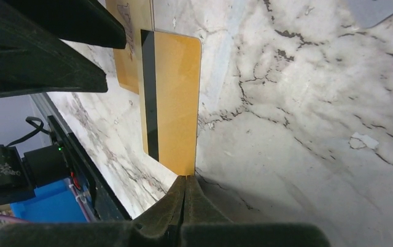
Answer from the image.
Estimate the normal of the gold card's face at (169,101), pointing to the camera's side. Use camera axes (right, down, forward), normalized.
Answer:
x=-0.73, y=0.26, z=-0.63
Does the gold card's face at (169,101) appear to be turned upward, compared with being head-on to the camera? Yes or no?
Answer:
No
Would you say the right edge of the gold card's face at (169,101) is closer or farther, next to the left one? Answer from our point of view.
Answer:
Closer
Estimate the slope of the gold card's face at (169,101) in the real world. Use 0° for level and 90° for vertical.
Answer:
2 deg
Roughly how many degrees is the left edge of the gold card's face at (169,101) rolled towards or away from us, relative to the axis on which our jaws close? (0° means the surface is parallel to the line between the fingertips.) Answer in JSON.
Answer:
{"direction": "away", "degrees": 47}
